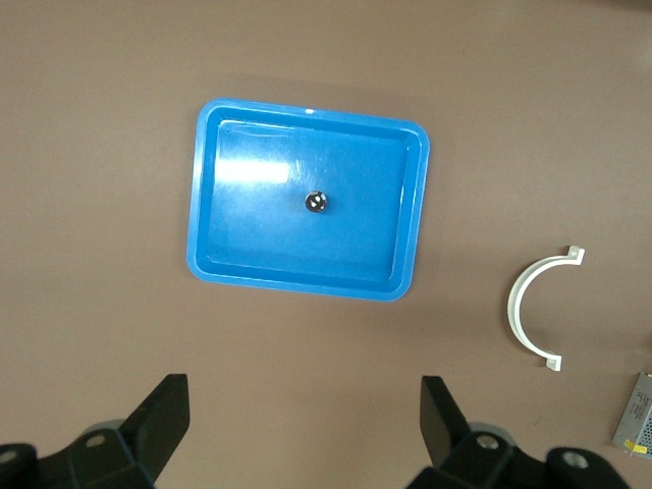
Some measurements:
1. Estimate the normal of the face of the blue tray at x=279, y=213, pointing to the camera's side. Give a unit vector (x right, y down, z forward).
x=0.03, y=0.10, z=-0.99
